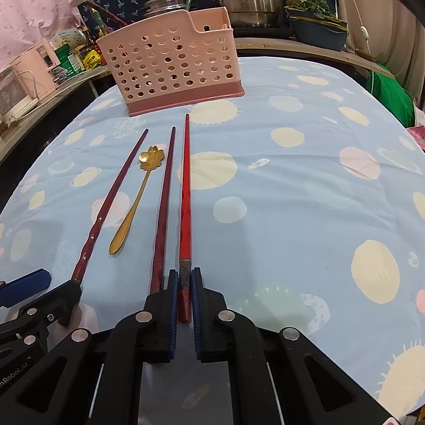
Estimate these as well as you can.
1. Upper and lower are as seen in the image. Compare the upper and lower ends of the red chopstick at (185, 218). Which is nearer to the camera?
The lower end.
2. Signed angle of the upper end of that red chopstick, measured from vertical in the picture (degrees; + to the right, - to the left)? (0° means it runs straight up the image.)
1
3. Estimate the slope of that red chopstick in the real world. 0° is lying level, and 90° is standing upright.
1°.
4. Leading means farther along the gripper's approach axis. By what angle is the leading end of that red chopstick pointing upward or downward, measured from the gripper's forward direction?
Upward by 41°.
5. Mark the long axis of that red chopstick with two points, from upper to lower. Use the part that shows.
(187, 113) and (184, 323)
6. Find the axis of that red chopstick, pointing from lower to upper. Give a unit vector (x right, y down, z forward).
[-0.07, -0.79, 0.61]
